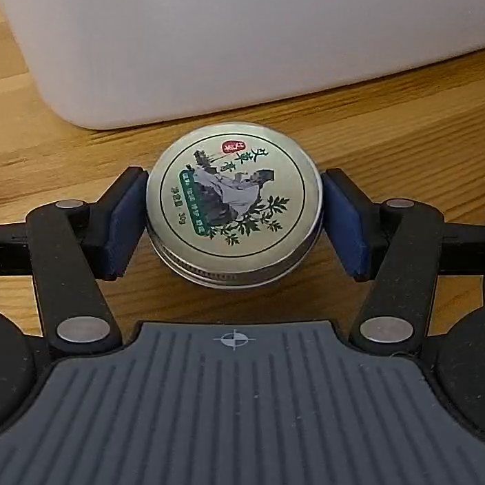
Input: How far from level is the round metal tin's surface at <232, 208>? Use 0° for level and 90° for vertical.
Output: 5°
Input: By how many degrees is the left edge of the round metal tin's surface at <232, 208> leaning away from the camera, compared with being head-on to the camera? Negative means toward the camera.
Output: 3
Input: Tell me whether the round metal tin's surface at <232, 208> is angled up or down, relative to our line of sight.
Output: Up
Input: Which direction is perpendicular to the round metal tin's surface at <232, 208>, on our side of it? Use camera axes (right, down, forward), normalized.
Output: x=-0.03, y=-0.36, z=-0.93
